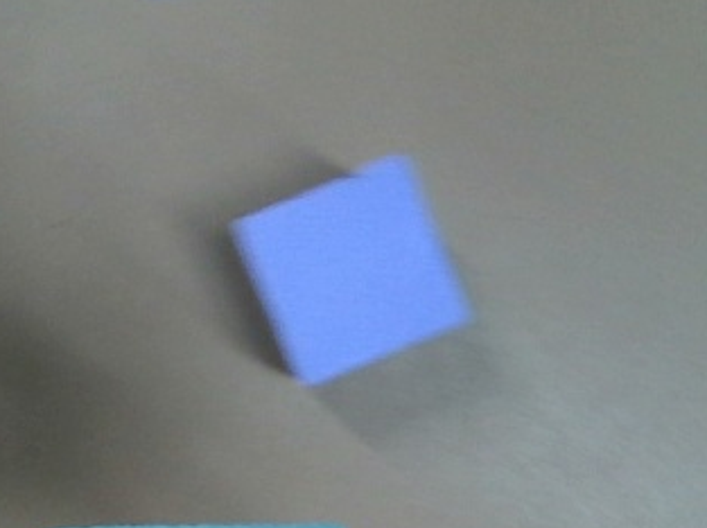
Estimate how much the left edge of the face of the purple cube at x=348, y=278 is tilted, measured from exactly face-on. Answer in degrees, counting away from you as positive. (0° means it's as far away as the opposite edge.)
-4
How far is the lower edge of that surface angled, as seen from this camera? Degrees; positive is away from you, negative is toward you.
-5
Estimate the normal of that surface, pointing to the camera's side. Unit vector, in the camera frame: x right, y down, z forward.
(0.07, -0.10, -0.99)
